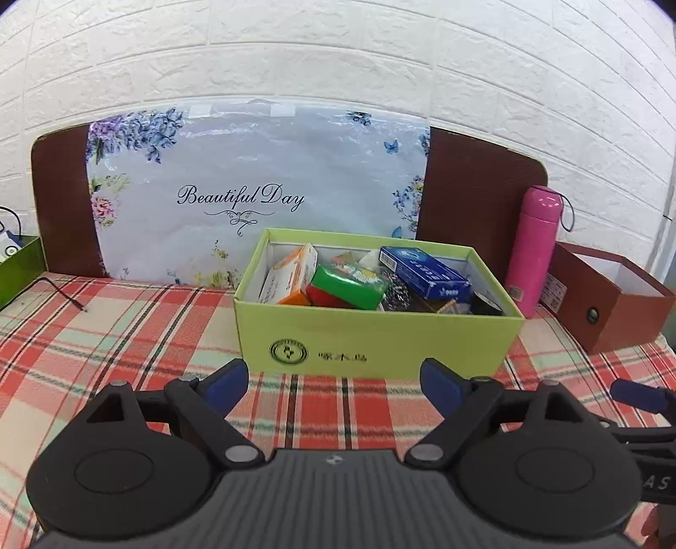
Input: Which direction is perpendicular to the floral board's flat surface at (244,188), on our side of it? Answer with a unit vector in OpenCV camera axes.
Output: x=0.06, y=0.46, z=-0.89
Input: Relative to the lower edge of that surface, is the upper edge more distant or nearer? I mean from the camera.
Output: Nearer.
